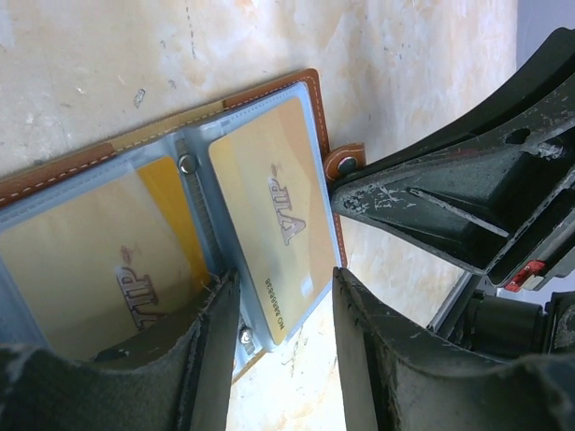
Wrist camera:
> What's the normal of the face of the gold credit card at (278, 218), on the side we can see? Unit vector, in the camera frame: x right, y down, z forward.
x=0.79, y=0.06, z=-0.61
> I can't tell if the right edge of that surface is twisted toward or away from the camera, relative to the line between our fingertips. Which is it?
Away from the camera.
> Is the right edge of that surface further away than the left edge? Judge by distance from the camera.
Yes.
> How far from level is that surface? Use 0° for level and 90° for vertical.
2 deg.
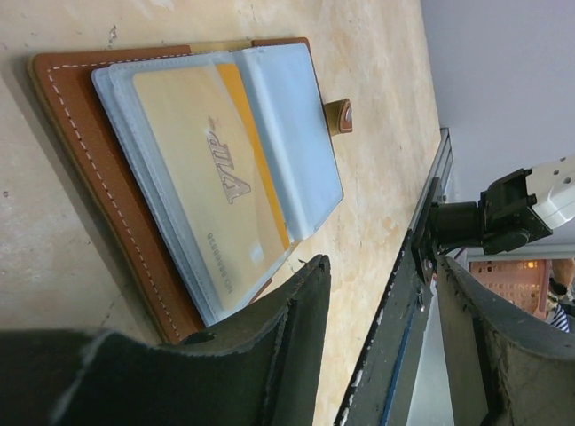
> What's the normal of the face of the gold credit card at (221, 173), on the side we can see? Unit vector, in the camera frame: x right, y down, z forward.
x=0.85, y=-0.07, z=-0.52
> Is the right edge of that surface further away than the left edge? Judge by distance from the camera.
Yes.
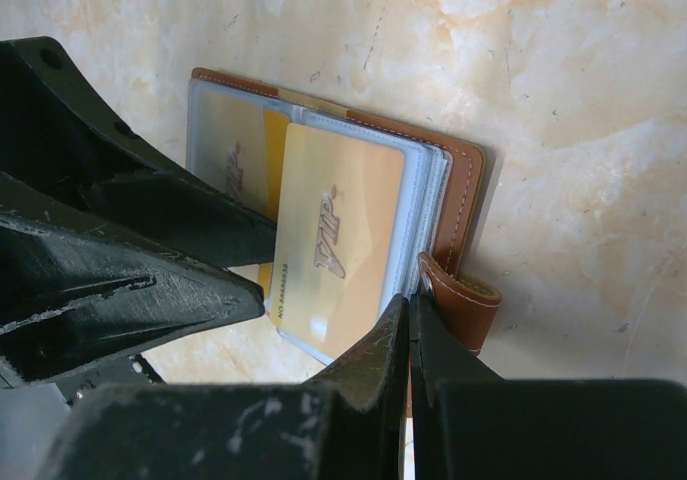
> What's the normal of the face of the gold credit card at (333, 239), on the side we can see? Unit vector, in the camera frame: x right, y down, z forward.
x=-0.66, y=0.15, z=-0.73
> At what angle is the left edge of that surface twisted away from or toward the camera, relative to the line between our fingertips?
32 deg away from the camera.
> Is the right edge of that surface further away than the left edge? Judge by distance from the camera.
No.
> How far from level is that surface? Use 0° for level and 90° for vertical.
3 deg.
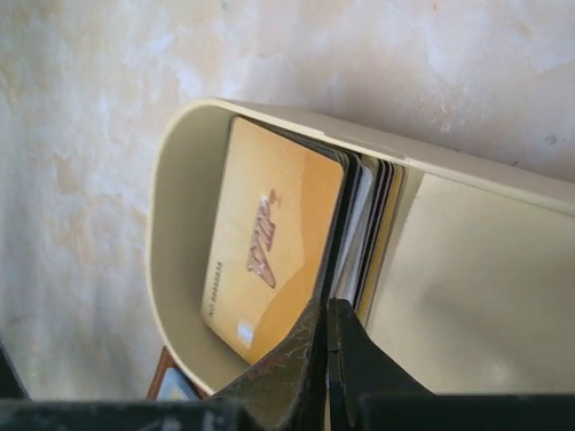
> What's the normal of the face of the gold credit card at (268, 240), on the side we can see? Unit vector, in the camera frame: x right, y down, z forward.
x=-0.71, y=0.10, z=-0.69
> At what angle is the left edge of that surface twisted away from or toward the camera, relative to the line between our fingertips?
40 deg away from the camera.
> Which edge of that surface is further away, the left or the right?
The left edge.
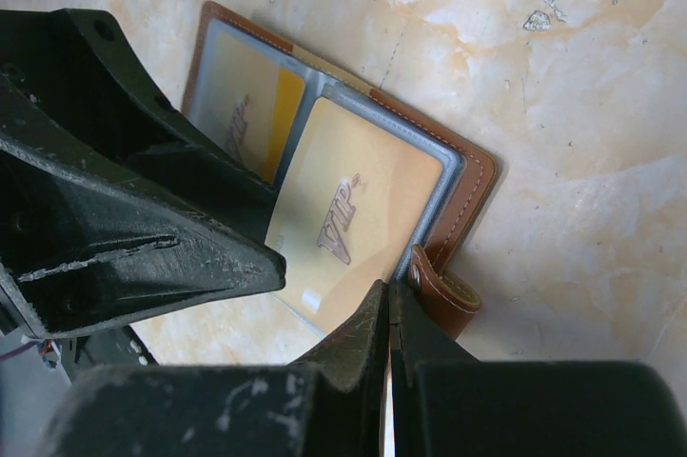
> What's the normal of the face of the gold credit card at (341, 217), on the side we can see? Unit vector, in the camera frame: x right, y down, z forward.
x=-0.55, y=0.12, z=-0.82
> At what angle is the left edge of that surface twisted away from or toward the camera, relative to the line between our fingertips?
26 deg away from the camera.
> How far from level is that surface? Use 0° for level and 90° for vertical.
10 deg.
